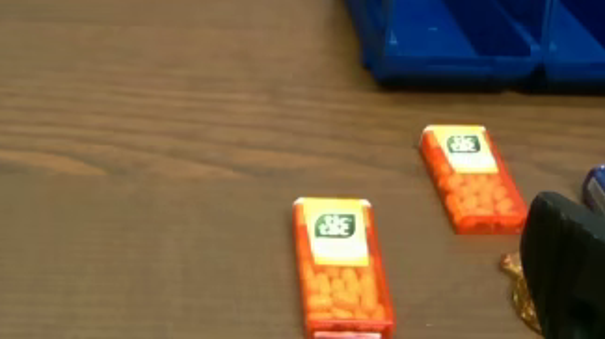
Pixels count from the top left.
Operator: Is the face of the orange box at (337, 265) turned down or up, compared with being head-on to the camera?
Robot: up
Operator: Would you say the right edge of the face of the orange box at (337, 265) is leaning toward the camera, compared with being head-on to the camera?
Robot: no
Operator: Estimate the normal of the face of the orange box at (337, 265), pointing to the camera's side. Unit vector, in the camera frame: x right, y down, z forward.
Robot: (0.11, -0.64, -0.76)
